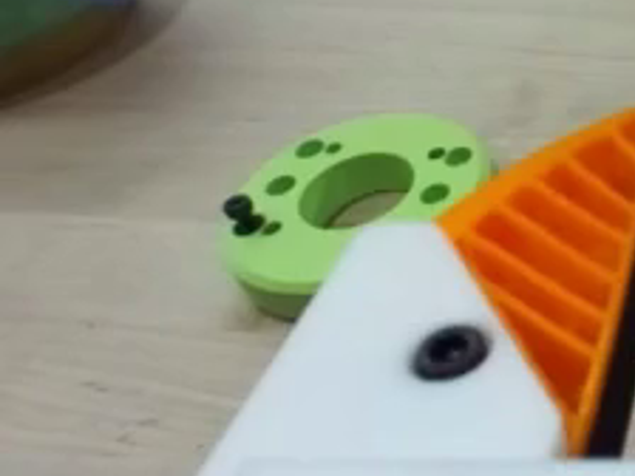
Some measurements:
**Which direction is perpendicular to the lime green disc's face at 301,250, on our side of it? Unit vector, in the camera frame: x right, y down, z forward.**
(-0.35, -0.68, -0.64)

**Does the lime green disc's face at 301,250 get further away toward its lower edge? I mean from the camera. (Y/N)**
N

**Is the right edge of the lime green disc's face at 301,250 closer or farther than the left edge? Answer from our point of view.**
Closer

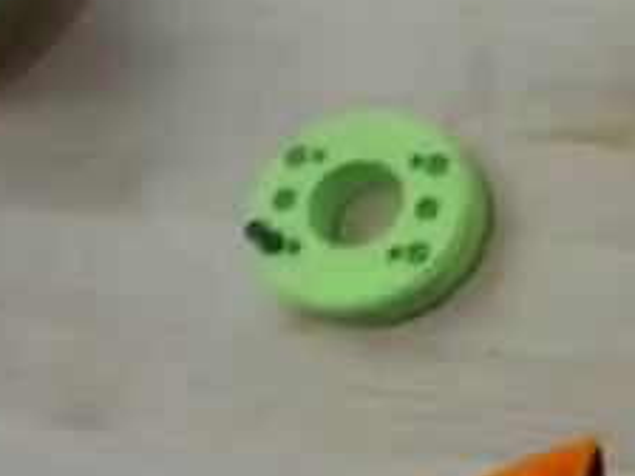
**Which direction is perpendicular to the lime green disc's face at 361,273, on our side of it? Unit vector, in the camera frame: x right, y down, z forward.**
(-0.46, -0.44, -0.78)

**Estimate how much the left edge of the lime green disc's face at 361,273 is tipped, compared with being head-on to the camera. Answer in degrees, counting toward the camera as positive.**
-28

